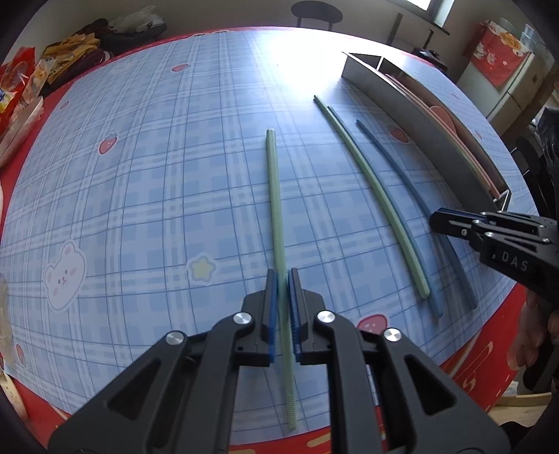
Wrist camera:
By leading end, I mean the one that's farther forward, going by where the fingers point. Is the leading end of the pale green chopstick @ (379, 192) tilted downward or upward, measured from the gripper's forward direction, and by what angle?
upward by 52 degrees
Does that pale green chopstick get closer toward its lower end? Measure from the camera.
yes
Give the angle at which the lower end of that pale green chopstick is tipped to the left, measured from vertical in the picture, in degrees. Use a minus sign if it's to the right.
-29
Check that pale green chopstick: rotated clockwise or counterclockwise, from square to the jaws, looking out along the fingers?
counterclockwise
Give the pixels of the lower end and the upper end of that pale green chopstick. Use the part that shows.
(427, 298) and (314, 96)
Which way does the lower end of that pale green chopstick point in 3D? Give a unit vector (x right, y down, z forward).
(0.32, 0.88, -0.35)
